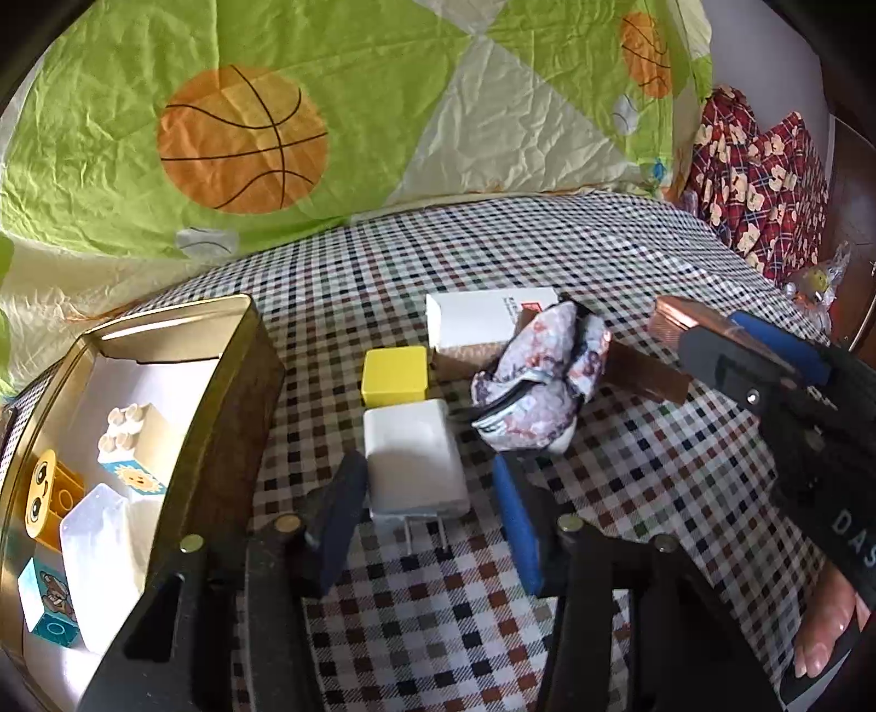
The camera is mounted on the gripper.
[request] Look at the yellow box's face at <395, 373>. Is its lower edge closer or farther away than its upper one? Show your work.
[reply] Normal (right, down, forward): (-0.06, -0.68, -0.73)
Result: Closer.
